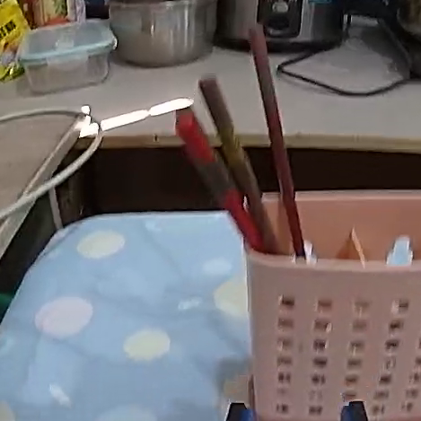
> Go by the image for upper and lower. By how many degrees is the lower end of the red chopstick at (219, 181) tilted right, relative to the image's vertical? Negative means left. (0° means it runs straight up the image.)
32
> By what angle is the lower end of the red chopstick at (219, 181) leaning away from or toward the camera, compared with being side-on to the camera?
Away from the camera by 39°.
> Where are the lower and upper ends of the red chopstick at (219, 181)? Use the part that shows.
(262, 251) and (176, 112)
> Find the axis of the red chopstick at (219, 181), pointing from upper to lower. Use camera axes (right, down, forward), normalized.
x=0.43, y=0.63, z=0.64
